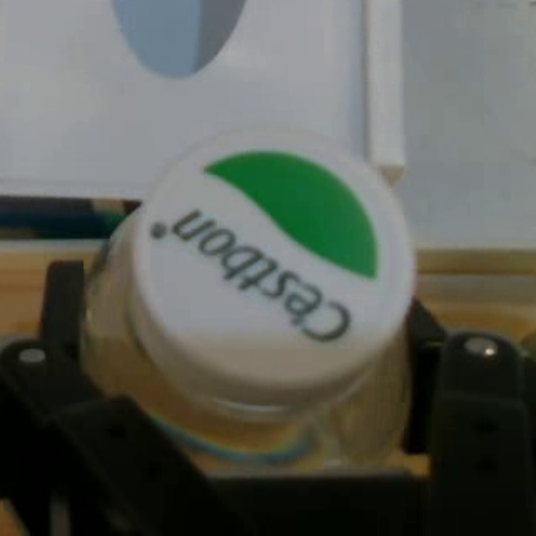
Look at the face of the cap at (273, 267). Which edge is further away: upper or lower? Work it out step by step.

Normal (right, down, forward): (0.06, -0.42, -0.91)
Result: Upper

